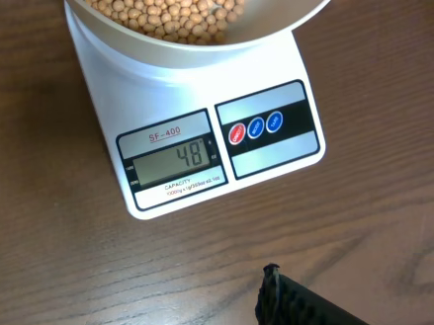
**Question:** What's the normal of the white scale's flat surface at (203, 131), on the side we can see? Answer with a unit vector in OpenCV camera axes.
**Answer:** x=0.35, y=-0.02, z=-0.94

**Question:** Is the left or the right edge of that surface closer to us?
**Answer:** left

